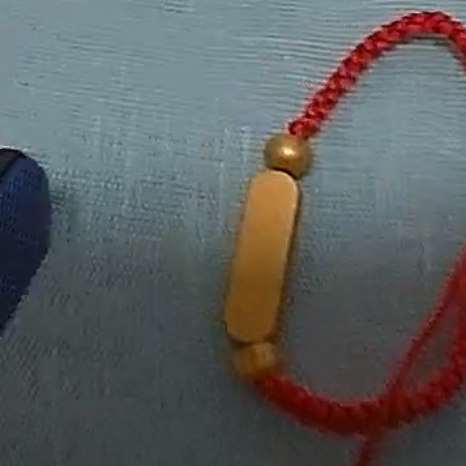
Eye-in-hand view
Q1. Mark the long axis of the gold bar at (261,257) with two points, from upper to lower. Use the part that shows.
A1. (276,170) and (247,345)

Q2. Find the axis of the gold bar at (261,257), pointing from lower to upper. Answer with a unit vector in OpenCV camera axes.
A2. [0.18, -0.97, 0.18]

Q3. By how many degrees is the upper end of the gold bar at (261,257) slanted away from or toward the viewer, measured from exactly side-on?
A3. away by 9°

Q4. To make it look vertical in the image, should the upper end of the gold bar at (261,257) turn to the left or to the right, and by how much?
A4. turn it left by 9°

